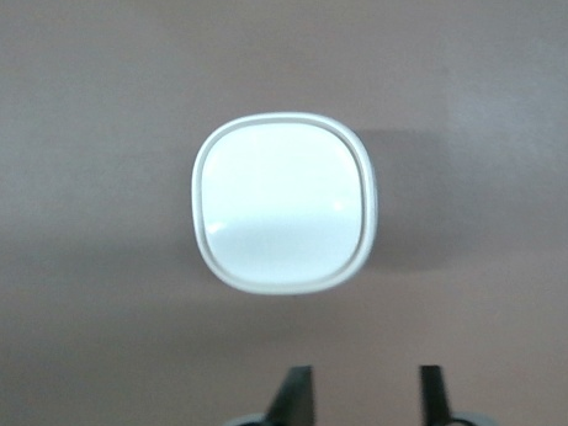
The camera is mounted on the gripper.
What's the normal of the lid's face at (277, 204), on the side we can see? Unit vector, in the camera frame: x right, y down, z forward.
x=-0.26, y=0.12, z=-0.96
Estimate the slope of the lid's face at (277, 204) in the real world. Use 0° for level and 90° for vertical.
2°
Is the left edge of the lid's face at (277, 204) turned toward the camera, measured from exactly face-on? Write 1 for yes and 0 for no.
0
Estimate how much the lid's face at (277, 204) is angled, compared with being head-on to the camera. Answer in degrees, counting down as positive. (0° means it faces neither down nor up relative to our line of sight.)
6
